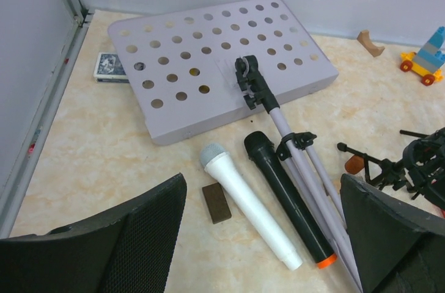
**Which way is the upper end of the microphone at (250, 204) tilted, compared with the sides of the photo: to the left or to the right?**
Left.

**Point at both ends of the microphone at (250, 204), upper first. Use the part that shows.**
(205, 147) and (298, 266)

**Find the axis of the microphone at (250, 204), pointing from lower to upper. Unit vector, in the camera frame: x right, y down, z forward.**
[-0.59, -0.75, 0.29]

